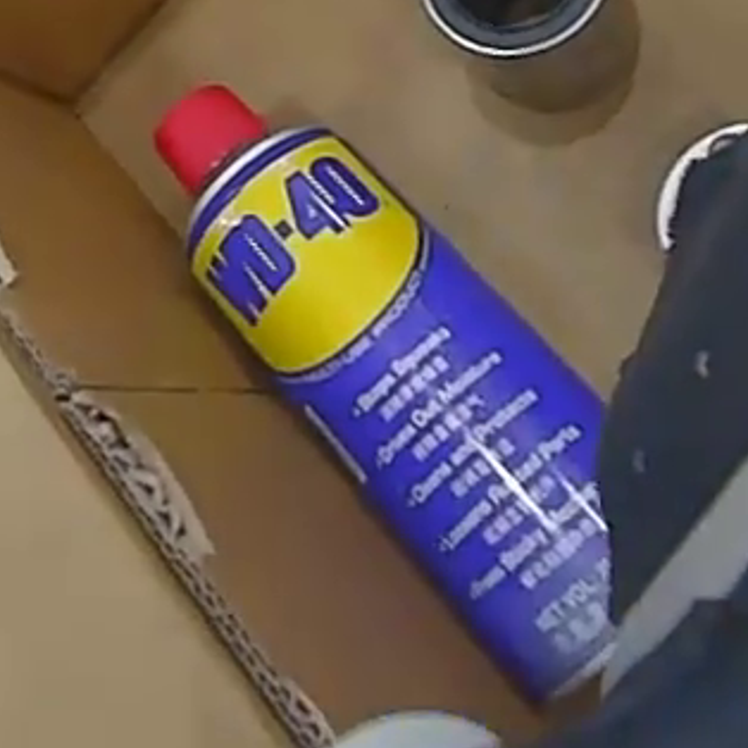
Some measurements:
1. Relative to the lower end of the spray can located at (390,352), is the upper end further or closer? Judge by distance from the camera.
Further.
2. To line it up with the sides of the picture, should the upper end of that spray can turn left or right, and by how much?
Turn it 38° right.
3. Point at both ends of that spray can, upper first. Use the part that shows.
(191,93) and (621,654)
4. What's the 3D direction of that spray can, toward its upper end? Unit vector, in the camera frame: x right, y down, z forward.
(-0.59, -0.78, 0.20)
